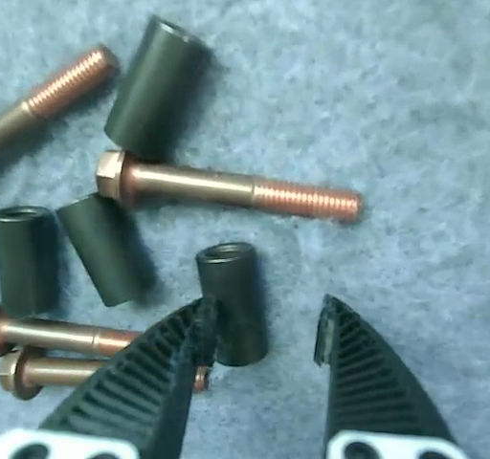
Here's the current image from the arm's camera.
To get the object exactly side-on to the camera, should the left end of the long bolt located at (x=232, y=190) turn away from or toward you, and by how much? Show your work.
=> Ends: left (x=96, y=172); right (x=362, y=208)
Axis, right to left (right, down, forward): (-0.98, -0.14, 0.12)
Result: Turn it toward me by 10°.
